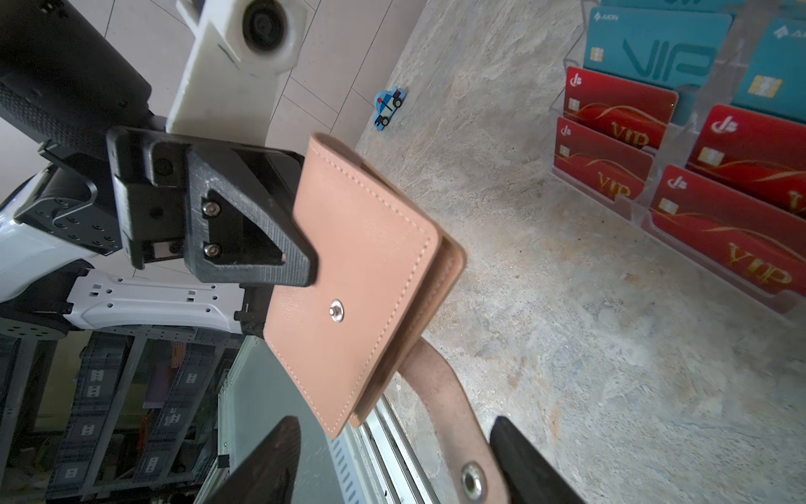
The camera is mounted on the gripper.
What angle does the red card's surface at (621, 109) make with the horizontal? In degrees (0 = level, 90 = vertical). 61°
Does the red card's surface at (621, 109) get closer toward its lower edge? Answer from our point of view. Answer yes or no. No
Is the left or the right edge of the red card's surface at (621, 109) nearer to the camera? The right edge
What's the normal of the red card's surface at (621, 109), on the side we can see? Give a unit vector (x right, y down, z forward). [-0.88, 0.48, -0.05]
